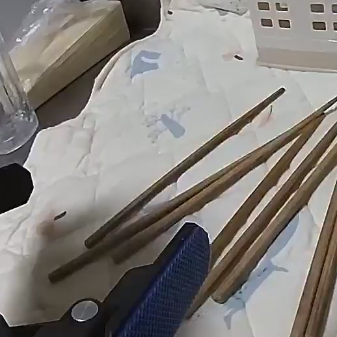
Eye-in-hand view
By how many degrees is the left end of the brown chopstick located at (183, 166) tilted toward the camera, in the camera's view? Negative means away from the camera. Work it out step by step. Ends: left (86, 245); right (285, 89)
Axis, right to left (right, down, forward): x=-0.78, y=0.58, z=-0.26
Result: 19
